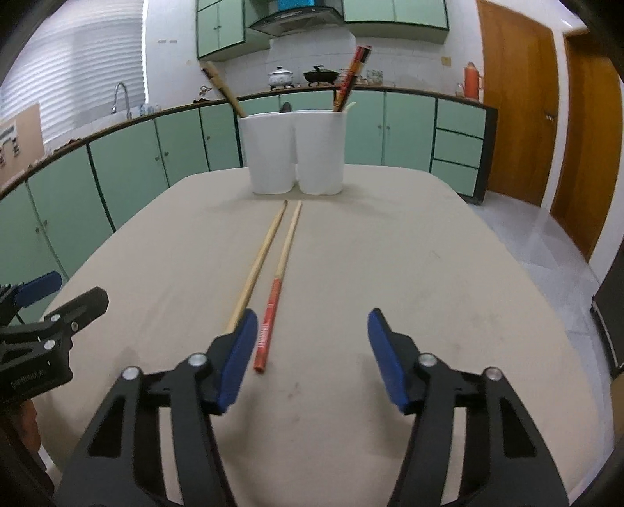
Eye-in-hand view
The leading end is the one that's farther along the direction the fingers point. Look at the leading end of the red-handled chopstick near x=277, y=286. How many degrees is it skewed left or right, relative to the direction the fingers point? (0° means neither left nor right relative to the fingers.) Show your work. Ends: upper x=299, y=200; lower x=257, y=372
Axis, lower to upper (right, down, forward): [0.06, -0.57, 0.82]
Fingers: [0.00, -0.25, 0.97]
Result: 3 degrees right
